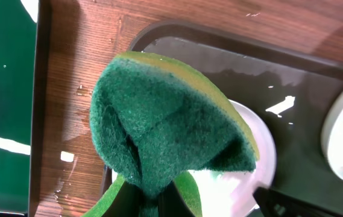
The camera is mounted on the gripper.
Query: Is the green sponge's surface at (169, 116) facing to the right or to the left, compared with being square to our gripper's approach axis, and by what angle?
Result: 1° right
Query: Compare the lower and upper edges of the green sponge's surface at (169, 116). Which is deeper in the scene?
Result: lower
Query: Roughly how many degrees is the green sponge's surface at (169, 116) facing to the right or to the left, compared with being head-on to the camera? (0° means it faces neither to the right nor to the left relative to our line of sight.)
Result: 7° right
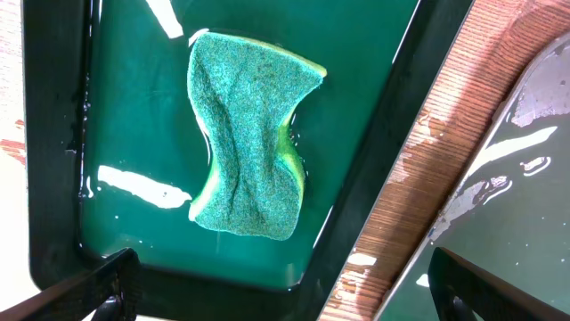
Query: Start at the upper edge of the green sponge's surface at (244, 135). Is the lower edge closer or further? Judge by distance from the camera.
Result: further
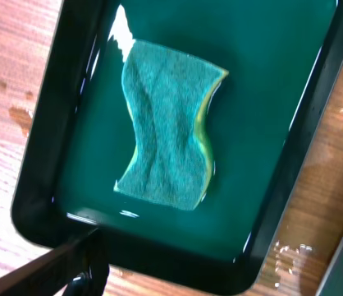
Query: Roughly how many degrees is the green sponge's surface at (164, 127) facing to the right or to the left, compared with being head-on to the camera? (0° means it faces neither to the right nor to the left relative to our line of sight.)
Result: 13° left
